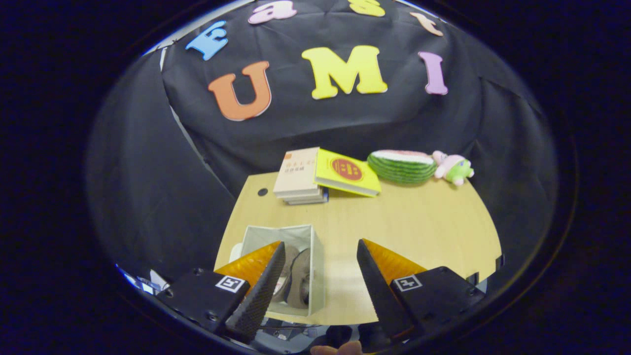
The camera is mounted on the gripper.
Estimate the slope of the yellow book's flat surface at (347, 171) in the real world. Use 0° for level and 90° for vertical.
29°
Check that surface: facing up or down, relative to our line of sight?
Up
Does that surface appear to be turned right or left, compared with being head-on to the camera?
Right
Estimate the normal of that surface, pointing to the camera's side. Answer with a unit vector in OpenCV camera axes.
[0.31, -0.65, -0.69]
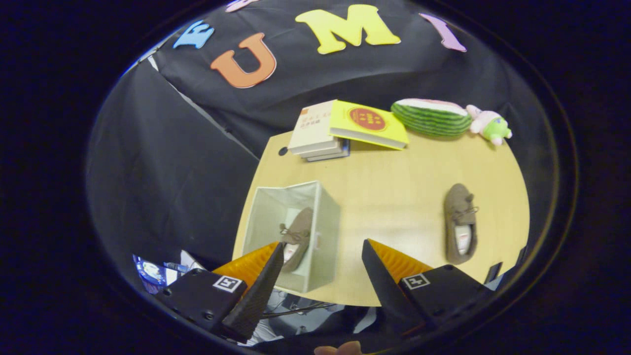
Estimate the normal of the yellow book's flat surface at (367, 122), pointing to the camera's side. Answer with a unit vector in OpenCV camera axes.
[0.08, -0.44, -0.89]
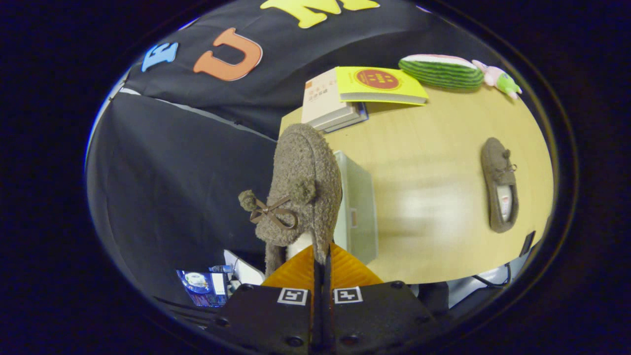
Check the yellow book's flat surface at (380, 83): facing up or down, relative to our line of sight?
Up
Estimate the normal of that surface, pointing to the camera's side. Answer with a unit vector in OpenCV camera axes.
[-0.16, -0.24, -0.96]
